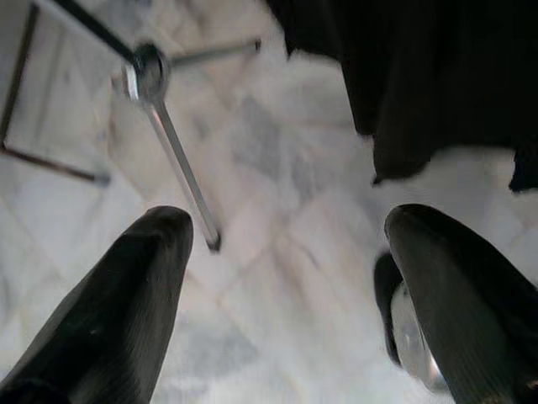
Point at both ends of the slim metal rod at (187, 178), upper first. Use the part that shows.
(153, 103) and (219, 249)

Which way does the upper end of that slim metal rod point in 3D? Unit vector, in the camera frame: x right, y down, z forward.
[-0.12, -0.62, -0.77]

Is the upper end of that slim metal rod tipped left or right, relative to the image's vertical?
Left.

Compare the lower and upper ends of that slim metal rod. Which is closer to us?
The upper end.

